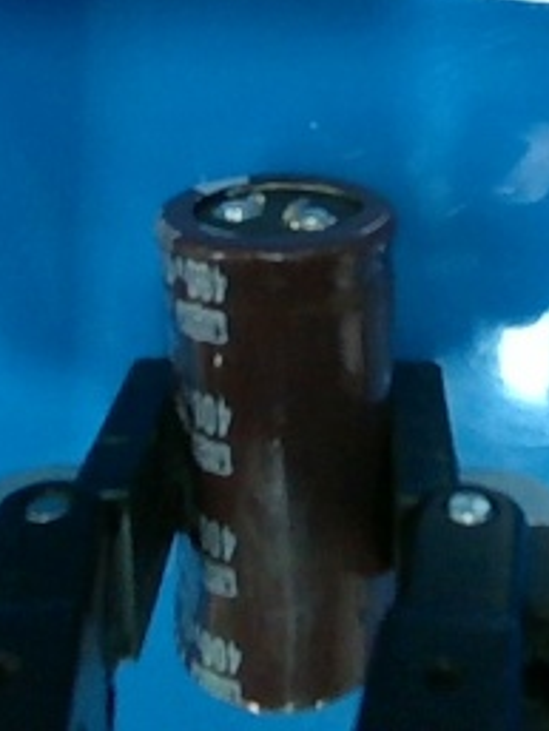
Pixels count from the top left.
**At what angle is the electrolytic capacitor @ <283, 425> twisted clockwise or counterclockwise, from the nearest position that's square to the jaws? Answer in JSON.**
{"direction": "CCW", "degrees": 1}

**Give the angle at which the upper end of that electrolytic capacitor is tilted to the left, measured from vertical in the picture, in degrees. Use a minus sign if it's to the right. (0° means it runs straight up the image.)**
4

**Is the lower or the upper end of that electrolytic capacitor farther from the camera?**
the lower end

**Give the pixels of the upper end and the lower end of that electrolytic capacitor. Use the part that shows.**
<268, 174> and <301, 711>

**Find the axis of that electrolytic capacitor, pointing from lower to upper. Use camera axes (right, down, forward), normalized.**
(-0.06, -0.90, -0.44)

